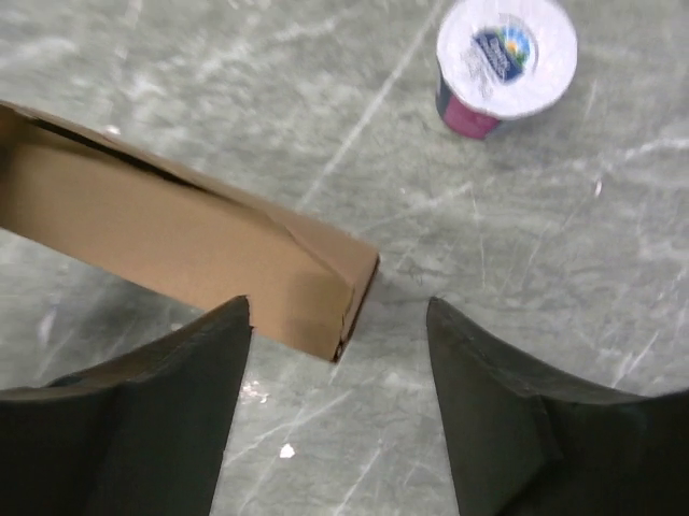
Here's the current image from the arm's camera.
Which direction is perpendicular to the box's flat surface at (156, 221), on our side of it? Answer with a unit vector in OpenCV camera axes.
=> (-0.05, -0.02, -1.00)
